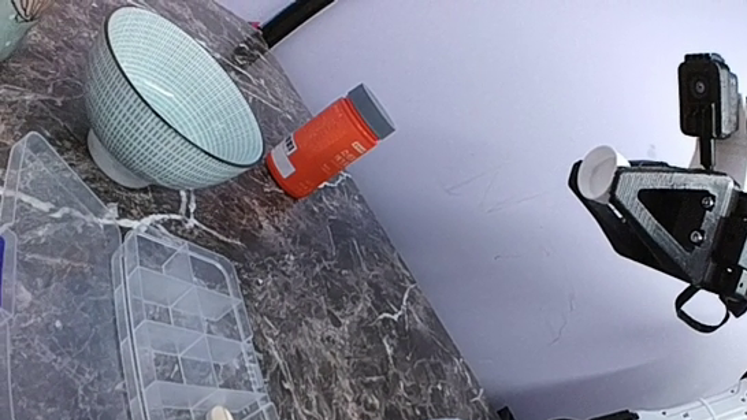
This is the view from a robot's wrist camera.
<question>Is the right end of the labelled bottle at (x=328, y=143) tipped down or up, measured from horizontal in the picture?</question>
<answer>up</answer>
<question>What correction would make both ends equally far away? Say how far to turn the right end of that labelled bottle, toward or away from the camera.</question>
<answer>turn it away from the camera by 11°</answer>
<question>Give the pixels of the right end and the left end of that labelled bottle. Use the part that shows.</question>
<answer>(x=381, y=106) and (x=277, y=182)</answer>
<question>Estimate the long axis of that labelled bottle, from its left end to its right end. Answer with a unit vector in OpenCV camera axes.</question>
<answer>(0.81, -0.55, -0.19)</answer>
